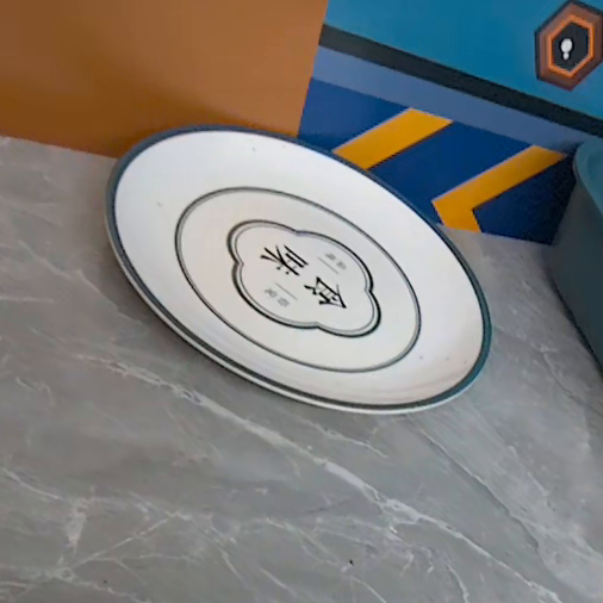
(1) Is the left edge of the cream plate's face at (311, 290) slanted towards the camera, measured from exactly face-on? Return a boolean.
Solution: true
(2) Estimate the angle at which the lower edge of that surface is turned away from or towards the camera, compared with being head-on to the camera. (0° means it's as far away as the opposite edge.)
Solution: 50° towards the camera
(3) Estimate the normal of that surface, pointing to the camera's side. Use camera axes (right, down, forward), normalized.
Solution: [0.26, -0.73, -0.63]
